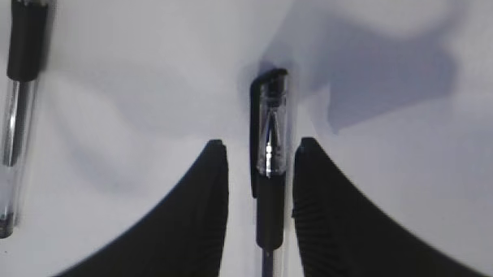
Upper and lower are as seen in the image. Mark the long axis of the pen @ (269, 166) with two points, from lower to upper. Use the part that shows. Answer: (268, 276) and (269, 69)
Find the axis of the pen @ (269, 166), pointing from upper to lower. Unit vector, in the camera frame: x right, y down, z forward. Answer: x=0.02, y=0.89, z=0.45
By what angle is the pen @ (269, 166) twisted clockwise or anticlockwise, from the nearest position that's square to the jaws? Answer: 0°
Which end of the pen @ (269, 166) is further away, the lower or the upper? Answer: The lower end
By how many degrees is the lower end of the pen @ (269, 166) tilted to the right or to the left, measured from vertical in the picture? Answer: 0°
